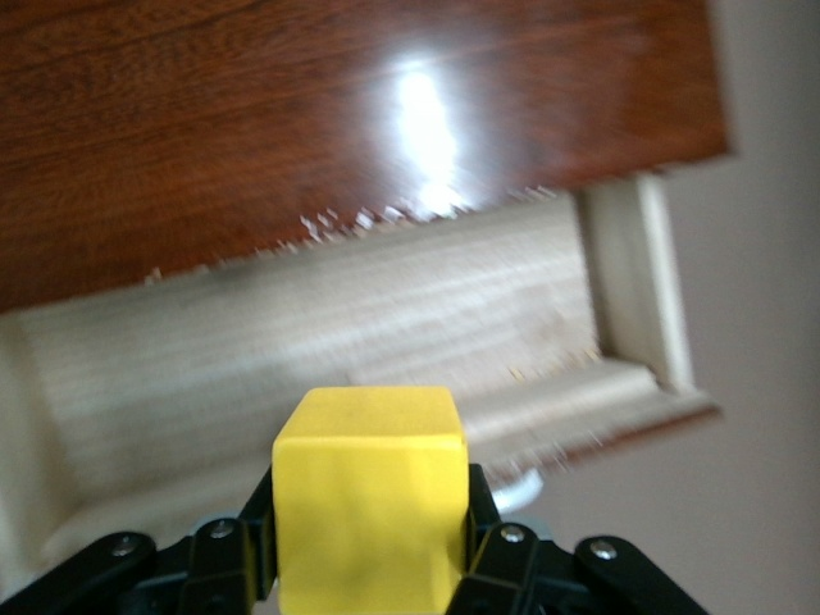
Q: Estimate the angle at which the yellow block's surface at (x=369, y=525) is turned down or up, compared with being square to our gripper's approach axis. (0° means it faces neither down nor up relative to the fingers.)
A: up by 4 degrees
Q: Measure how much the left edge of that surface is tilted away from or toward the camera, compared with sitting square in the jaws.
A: 0 degrees
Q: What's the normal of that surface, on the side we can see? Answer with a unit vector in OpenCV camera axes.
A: x=0.01, y=0.05, z=-1.00
